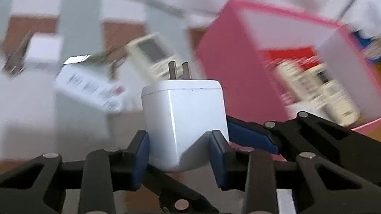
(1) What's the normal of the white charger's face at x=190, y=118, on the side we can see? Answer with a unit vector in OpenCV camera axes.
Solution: [0.53, -0.13, -0.84]
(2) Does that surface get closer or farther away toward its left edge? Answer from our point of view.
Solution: closer
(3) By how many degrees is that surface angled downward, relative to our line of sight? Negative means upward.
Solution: -7
